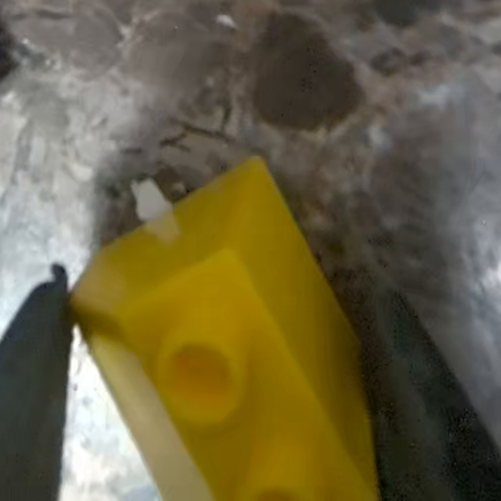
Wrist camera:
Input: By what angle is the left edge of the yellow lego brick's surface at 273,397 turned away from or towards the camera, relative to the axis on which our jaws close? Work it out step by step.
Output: Normal (right, down, forward): x=0.01, y=0.24, z=-0.97
Line between the fingertips: x=1.00, y=0.00, z=0.05
Result: 2 degrees away
